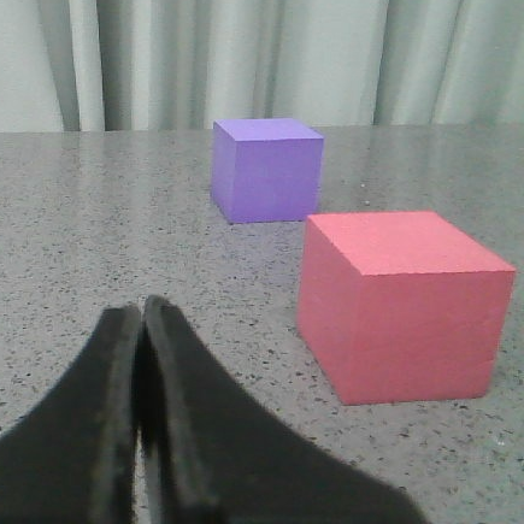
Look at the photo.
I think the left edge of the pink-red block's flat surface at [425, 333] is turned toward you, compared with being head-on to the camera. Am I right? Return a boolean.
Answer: true
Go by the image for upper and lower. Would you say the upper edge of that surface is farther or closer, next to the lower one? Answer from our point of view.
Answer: closer
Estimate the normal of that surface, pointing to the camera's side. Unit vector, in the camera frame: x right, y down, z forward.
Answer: [0.24, 0.44, -0.86]
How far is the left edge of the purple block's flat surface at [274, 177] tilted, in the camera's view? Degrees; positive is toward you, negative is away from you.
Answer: 20
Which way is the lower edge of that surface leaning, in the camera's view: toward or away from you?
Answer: away from me
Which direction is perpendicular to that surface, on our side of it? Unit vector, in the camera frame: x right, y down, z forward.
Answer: [0.29, 0.45, -0.84]
